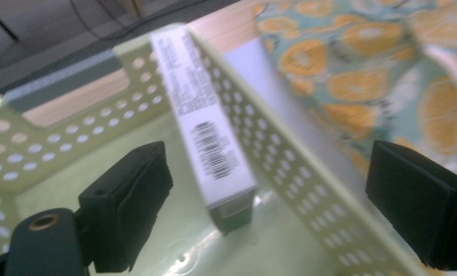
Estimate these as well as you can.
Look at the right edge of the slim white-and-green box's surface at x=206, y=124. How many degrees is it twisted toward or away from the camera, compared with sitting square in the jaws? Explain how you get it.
Normal (right, down, forward): [-0.06, -0.48, -0.88]
Line between the fingertips: [1.00, 0.00, -0.06]
Result: Toward by 1 degree
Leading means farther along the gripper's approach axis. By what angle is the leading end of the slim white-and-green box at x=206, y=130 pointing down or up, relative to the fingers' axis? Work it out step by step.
Ends: upper x=168, y=29; lower x=242, y=225
Axis, lower to upper (right, down, forward): [-0.34, -0.82, 0.46]
Fingers: [0.06, -0.30, 0.95]
Result: Up by 44 degrees
